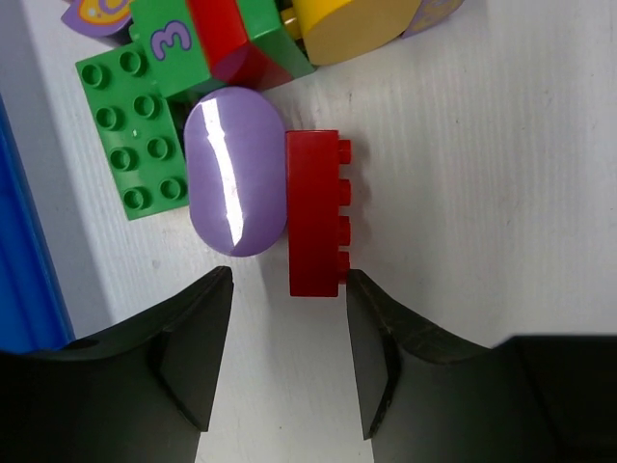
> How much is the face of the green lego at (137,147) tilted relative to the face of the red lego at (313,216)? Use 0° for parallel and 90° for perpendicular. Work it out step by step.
Normal (right, down, forward): x=-0.14, y=0.21, z=-0.97
Other normal: x=-0.03, y=0.25, z=-0.97
Result: 7°
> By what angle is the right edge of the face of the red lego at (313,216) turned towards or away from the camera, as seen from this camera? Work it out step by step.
Normal (right, down, forward): x=-0.03, y=0.25, z=-0.97
Result: towards by 1°
